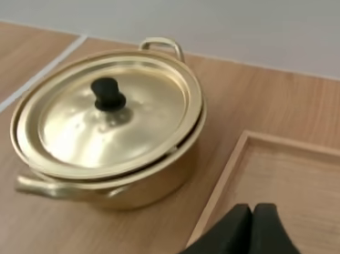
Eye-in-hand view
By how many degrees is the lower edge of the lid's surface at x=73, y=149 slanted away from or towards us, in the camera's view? Towards by 41°
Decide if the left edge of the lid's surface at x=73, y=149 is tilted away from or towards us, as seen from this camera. Away
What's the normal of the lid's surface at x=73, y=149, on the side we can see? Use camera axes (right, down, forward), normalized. [-0.20, -0.66, -0.72]
